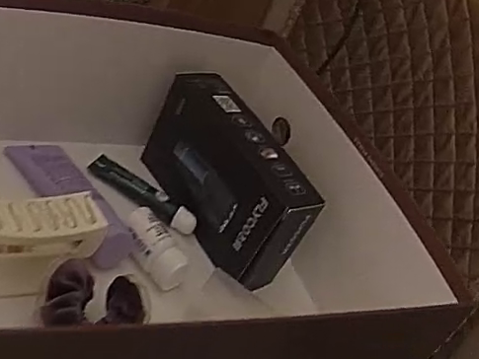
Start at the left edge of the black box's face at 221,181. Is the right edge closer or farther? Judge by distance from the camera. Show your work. Normal (right, down, forward): x=-0.67, y=0.06, z=-0.74
Result: closer
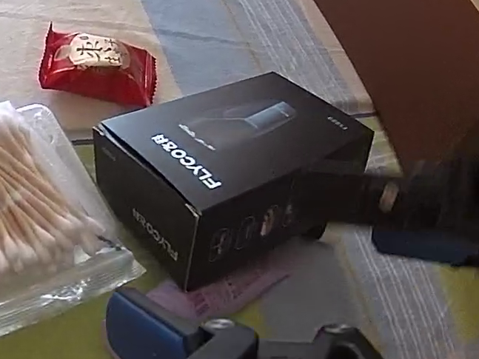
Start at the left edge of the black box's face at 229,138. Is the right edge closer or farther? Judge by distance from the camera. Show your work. Normal (right, down, forward): x=0.19, y=-0.80, z=-0.57
Result: farther
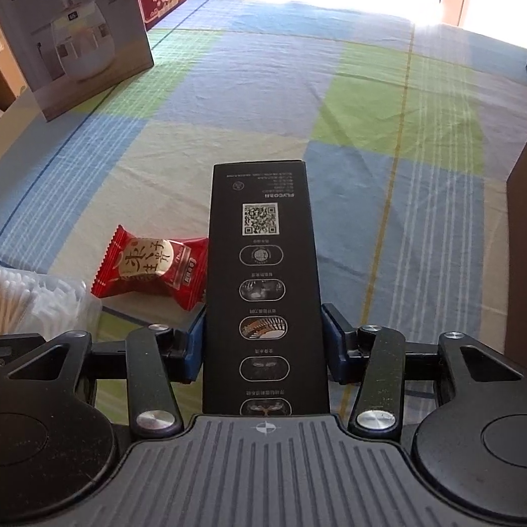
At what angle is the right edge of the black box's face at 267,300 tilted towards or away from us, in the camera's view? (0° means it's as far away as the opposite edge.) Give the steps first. Normal (right, down, forward): x=-0.03, y=-0.48, z=-0.88
Result: 2 degrees towards
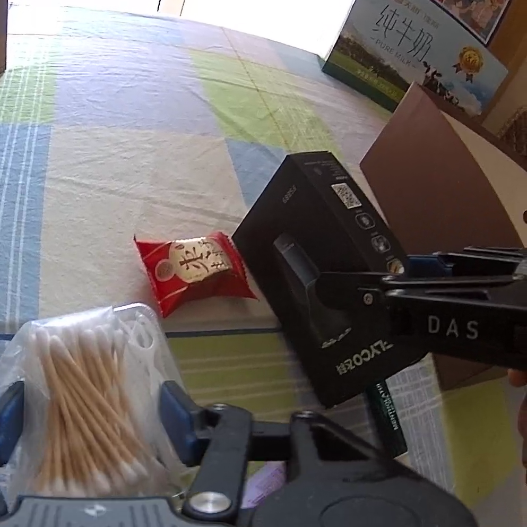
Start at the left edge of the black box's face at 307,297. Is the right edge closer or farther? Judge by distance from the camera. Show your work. Normal (right, down, forward): x=-0.68, y=0.17, z=-0.71
Result: closer
